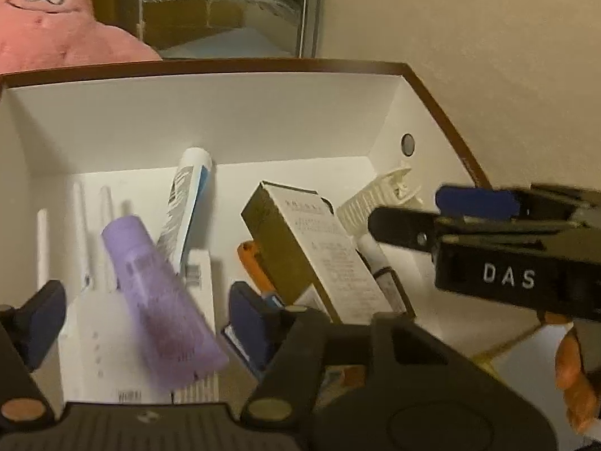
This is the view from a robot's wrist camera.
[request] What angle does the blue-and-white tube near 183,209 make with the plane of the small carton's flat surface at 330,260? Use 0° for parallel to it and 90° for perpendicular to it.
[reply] 2 degrees
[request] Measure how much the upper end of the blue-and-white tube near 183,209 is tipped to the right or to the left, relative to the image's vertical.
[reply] Right by 16 degrees
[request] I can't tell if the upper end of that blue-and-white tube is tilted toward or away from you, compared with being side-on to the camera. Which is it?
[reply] Away
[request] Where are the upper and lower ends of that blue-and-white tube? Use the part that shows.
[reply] 200,147 and 165,270
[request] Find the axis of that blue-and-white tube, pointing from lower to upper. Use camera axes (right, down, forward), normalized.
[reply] [-0.04, -0.66, 0.75]
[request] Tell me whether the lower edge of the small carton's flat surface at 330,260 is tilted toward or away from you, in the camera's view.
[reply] Toward
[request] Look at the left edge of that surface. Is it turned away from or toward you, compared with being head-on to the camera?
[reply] Toward
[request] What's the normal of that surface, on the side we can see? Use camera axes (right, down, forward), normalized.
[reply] [0.49, -0.69, -0.52]
